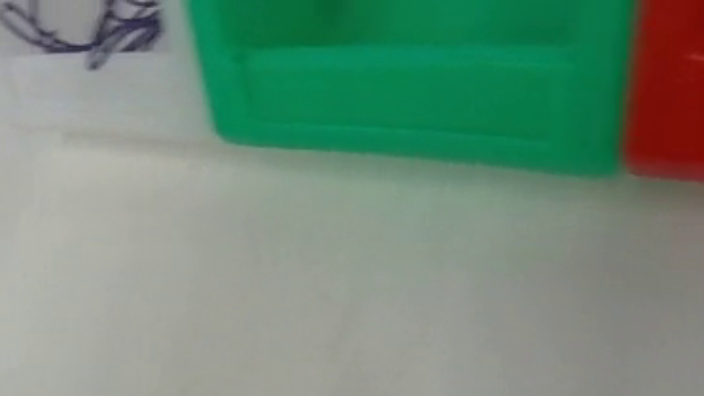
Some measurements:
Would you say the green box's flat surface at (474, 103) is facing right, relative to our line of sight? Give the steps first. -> Normal (right, down, forward): [-0.55, 0.47, -0.70]
Result: No
